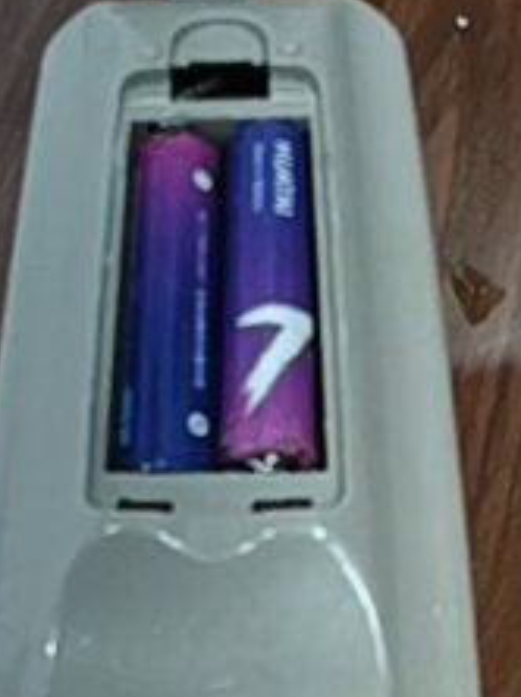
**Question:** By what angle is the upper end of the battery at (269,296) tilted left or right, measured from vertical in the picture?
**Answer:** 0 deg

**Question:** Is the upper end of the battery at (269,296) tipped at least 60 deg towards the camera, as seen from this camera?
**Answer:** nope

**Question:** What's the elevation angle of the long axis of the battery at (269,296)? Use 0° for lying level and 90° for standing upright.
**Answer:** 14 deg

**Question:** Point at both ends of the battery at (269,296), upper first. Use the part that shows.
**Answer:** (270,123) and (267,469)

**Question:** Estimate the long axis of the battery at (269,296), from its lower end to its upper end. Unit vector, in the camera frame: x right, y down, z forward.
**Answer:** x=0.01, y=-0.86, z=0.52

